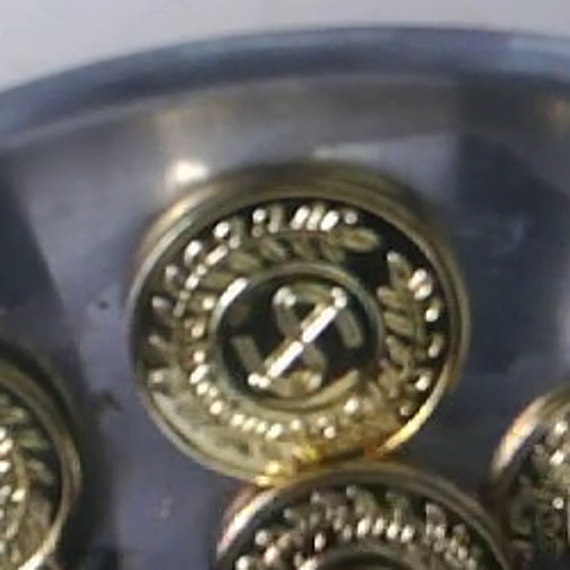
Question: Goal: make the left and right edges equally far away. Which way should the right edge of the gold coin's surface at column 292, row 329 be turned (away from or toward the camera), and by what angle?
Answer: turn it toward the camera by 3°

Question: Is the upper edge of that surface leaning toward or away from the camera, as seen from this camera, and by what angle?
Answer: toward by 20°

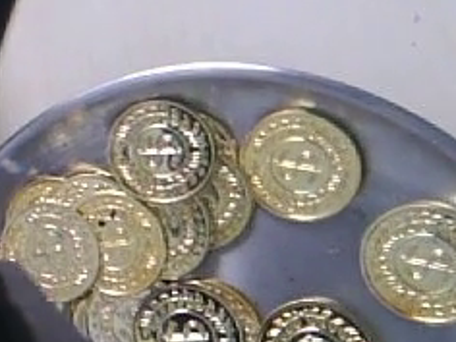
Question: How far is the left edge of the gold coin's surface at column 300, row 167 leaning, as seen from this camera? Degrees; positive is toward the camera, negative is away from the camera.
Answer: -6

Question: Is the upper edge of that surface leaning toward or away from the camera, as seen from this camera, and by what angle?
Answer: toward by 5°

